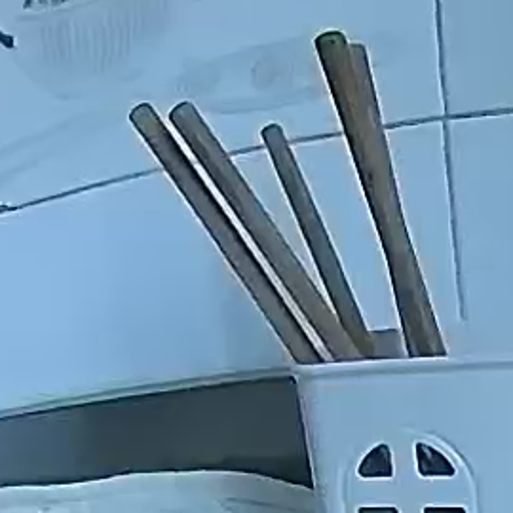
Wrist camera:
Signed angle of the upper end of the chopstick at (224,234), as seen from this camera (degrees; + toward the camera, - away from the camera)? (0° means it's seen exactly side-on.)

16

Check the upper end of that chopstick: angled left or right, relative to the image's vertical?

Left.

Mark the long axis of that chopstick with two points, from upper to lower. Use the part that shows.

(136,105) and (314,365)

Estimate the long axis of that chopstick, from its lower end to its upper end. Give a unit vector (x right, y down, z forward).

[-0.53, -0.80, -0.29]

